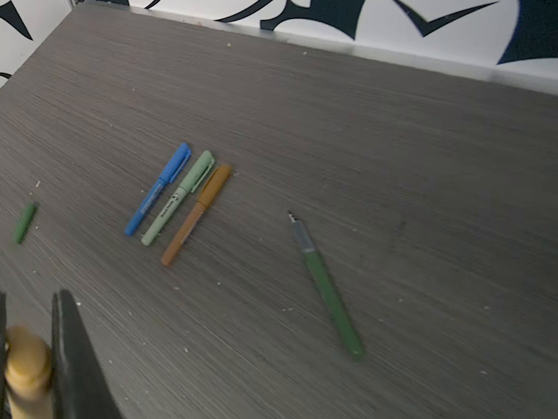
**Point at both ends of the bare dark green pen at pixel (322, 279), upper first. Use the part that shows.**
(291, 212) and (360, 359)

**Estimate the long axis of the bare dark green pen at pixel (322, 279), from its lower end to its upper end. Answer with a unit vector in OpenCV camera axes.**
(-0.30, -0.85, 0.43)

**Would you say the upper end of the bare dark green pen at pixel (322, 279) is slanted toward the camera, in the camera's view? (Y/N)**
N

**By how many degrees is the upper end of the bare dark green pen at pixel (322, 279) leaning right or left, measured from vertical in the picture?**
left by 25 degrees

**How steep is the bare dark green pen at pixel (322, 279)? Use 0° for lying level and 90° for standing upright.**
0 degrees

